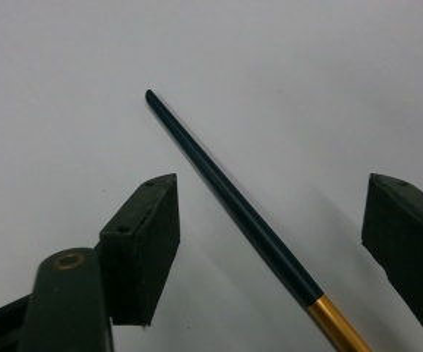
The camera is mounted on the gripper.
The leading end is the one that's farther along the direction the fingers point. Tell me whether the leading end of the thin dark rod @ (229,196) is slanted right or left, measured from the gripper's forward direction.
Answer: Left
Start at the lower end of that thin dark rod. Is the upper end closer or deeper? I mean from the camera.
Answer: Deeper
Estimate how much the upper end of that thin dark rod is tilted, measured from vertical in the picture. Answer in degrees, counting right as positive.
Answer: -38
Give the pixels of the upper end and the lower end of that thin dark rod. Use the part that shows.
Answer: (146,91) and (313,302)
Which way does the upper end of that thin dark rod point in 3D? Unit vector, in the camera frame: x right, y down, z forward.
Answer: (-0.57, -0.73, 0.38)
